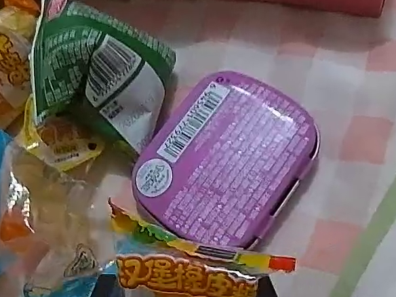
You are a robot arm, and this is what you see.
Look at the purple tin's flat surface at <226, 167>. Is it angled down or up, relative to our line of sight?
up
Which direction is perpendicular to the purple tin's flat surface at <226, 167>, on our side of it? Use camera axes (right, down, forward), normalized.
x=-0.17, y=-0.38, z=-0.91
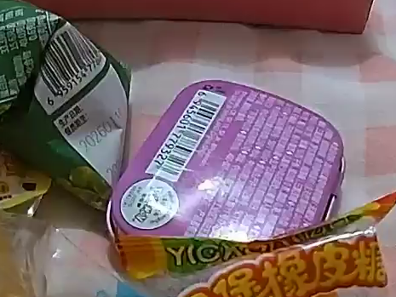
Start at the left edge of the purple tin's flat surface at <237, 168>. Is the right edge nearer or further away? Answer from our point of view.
further away
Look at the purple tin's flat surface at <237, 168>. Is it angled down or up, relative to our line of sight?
up
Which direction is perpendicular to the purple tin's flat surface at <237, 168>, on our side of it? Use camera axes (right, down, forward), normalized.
x=0.07, y=-0.67, z=-0.74
